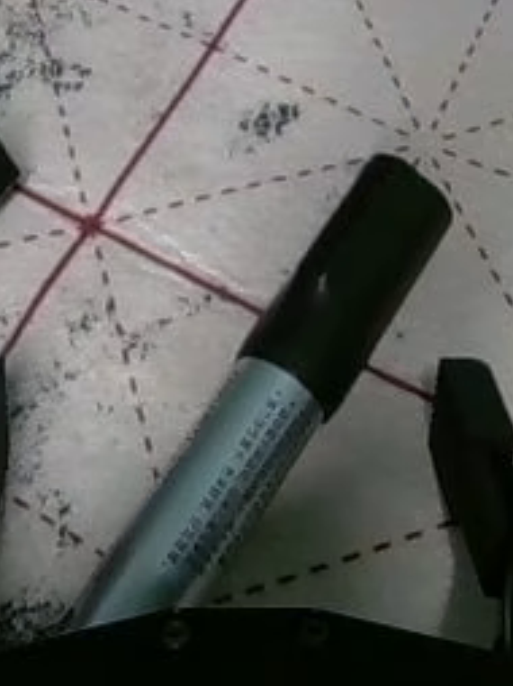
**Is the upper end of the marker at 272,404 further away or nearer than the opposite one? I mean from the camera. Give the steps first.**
Ends: upper 424,176; lower 104,654
Axis, lower to upper (right, down, forward): x=0.57, y=-0.79, z=0.23
Result: Further away.

